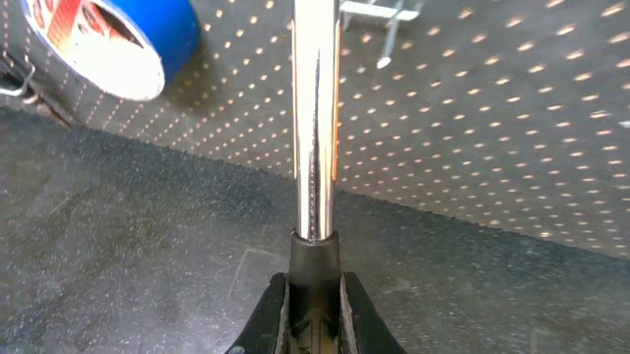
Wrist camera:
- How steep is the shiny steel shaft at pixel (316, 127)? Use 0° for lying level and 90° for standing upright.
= 48 degrees
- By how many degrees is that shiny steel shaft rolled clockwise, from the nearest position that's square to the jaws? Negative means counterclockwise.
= -1
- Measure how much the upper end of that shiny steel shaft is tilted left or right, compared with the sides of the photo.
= 0 degrees
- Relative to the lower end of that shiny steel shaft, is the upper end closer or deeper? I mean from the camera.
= closer
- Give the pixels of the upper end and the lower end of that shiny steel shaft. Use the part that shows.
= (316, 0) and (316, 240)
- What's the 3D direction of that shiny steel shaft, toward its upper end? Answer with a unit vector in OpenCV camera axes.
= (0.00, -0.93, -0.38)
